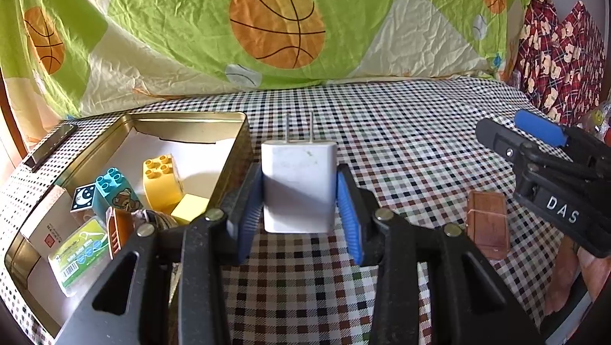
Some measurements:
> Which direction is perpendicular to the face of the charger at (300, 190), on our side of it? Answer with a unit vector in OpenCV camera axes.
x=-0.01, y=0.28, z=-0.96
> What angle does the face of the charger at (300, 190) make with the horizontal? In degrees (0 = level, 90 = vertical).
63°
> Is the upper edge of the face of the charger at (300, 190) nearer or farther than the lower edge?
Nearer
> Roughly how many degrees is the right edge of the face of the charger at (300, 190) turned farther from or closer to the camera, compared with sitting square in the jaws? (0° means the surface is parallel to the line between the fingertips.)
Closer to the camera by 3°
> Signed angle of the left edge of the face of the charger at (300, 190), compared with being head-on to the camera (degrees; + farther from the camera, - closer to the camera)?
2
